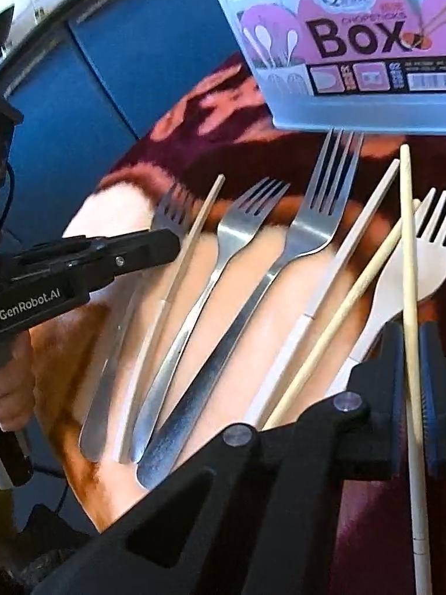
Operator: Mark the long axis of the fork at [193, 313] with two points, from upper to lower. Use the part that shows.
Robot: [274, 174] and [133, 460]
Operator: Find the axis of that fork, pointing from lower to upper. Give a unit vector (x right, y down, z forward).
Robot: [0.48, -0.87, 0.15]
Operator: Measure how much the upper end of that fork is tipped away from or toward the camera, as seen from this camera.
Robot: 5° away
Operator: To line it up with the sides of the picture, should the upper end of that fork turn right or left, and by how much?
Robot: Turn it 26° left
